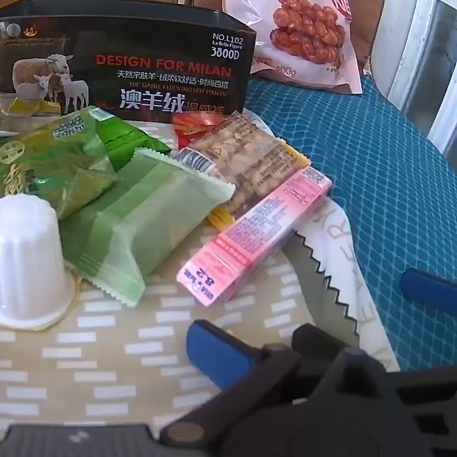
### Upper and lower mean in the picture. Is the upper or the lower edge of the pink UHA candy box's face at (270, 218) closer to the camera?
lower

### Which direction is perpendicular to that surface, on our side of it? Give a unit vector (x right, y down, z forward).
[0.29, -0.70, -0.66]

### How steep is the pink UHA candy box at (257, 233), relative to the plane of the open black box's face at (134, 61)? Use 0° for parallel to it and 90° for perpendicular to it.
43°

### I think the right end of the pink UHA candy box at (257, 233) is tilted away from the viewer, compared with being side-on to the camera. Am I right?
yes

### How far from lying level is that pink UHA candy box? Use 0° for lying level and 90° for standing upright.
0°

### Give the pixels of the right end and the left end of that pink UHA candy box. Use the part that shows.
(320, 168) and (189, 294)

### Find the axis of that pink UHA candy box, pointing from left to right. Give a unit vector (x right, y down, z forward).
[0.56, -0.45, 0.69]

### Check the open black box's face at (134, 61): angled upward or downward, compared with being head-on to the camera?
down

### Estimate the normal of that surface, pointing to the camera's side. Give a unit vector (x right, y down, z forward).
[0.21, 0.67, -0.71]

